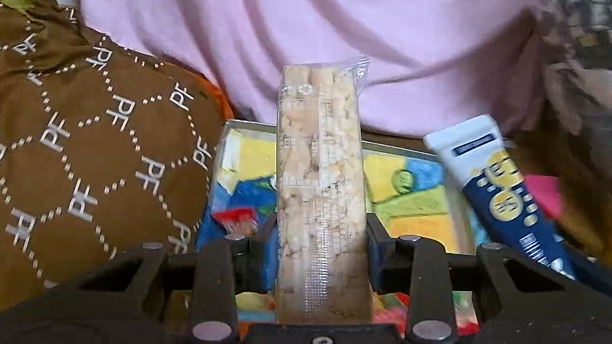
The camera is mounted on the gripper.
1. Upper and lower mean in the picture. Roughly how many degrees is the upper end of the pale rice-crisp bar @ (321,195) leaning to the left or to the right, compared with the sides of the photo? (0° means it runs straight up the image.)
To the left by 1°
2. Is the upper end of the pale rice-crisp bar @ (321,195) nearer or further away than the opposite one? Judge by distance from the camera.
Further away
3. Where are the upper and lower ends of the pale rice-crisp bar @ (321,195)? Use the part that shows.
(319,64) and (323,326)
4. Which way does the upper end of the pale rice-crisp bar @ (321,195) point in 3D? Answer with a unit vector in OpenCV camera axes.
(0.00, -0.95, 0.32)
